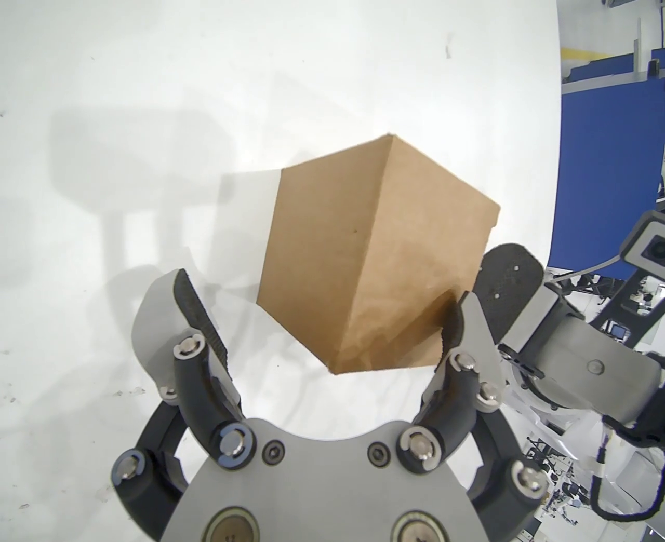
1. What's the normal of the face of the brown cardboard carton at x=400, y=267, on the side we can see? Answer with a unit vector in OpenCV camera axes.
(0.50, 0.23, -0.83)
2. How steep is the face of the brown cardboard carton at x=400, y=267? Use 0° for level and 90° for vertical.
5 degrees
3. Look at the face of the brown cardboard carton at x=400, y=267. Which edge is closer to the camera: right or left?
left
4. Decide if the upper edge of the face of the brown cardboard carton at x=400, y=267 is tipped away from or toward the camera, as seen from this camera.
toward
